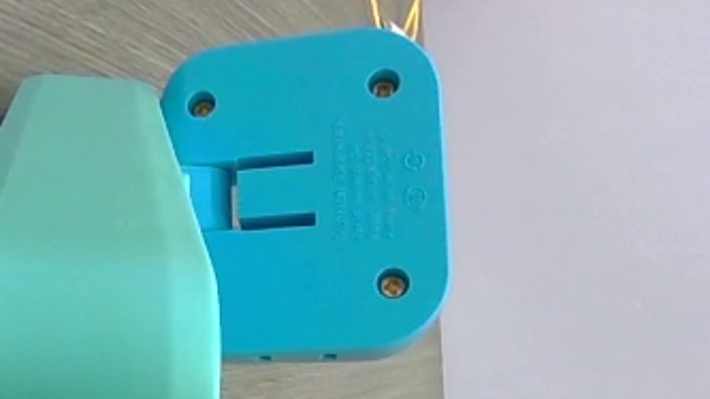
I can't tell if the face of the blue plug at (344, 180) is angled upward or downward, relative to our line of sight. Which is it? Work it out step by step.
Normal (right, down, forward): (0.07, -0.32, -0.94)
Result: Upward.
